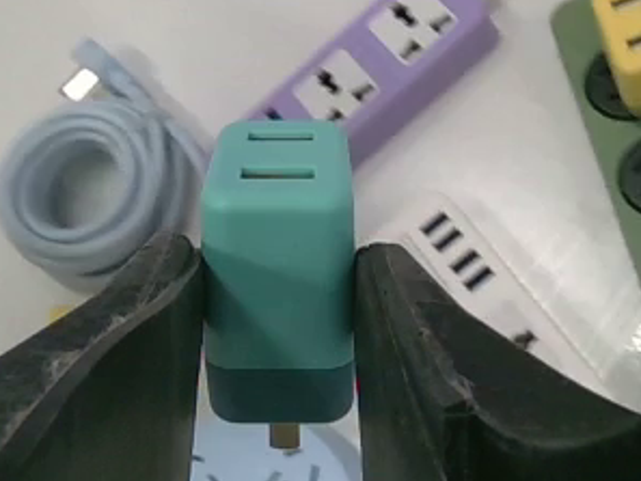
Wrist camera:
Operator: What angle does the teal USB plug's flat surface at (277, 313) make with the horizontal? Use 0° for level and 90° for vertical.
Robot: 45 deg
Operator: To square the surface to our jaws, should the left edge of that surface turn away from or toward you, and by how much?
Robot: Turn it 1 deg toward me
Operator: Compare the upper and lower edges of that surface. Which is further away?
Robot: The lower edge
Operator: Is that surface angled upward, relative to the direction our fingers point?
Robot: Yes
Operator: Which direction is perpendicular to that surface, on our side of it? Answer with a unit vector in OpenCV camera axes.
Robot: [0.01, 0.39, -0.92]
